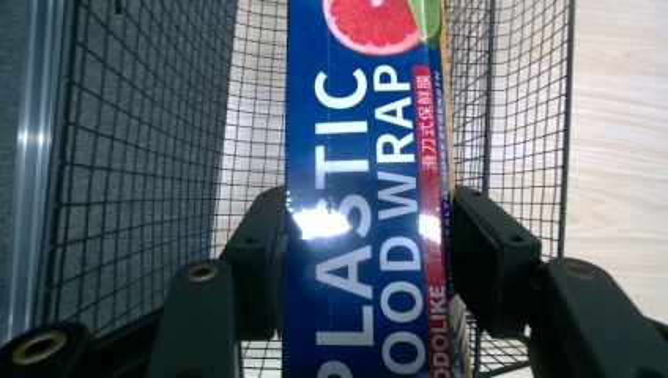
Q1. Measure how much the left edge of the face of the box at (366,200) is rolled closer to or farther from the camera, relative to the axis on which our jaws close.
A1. Farther by 5 degrees

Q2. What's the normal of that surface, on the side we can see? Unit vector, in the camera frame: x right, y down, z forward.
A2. [-0.08, -0.17, -0.98]

